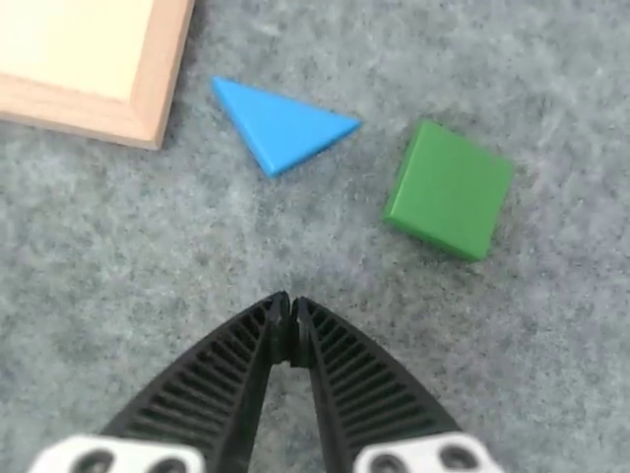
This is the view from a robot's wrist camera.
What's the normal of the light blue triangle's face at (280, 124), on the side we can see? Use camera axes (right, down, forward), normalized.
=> (0.20, -0.13, -0.97)
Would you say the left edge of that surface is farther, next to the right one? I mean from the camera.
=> no
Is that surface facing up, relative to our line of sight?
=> yes
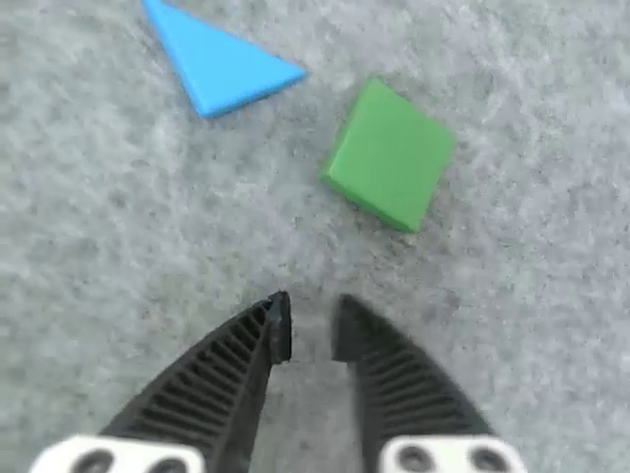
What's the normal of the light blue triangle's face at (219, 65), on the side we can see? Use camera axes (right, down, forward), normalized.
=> (0.34, -0.04, -0.94)
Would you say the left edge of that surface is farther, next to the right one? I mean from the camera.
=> no
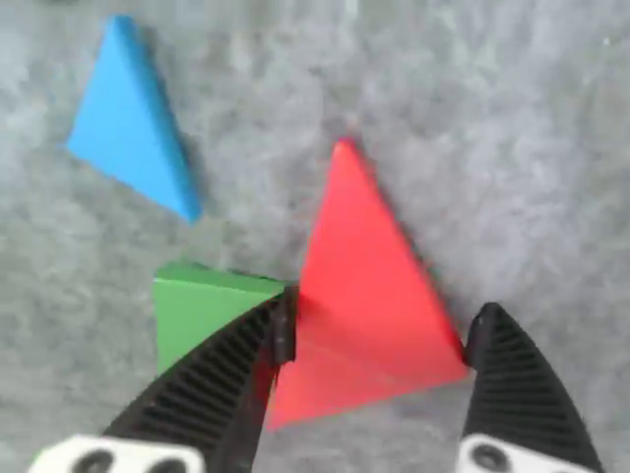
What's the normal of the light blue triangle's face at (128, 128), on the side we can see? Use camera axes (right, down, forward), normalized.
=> (-0.10, 0.45, -0.89)
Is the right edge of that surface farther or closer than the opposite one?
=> closer
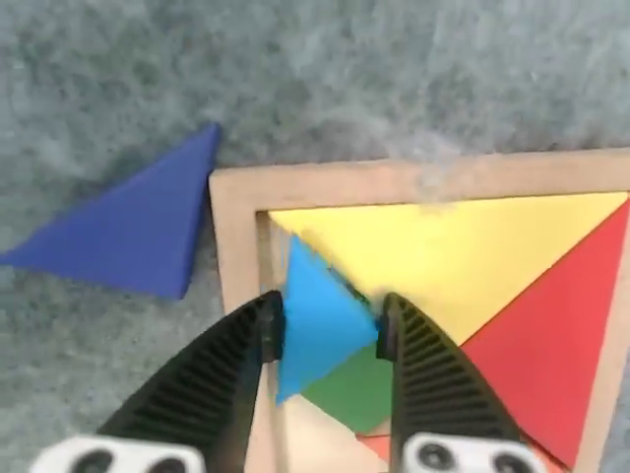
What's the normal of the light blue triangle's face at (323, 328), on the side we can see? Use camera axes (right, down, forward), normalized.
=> (-0.12, 0.33, -0.94)
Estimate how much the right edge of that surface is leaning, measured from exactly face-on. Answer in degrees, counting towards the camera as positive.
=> 7
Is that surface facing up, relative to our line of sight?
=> no
